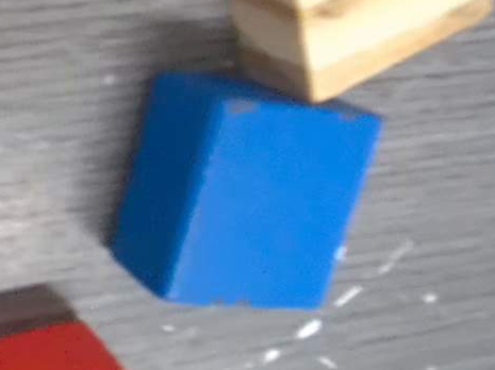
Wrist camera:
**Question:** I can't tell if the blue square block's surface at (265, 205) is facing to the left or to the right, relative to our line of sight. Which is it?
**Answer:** Right

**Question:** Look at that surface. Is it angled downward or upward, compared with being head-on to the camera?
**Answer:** Down

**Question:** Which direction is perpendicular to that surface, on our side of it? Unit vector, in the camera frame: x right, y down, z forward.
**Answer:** [0.63, 0.37, -0.69]

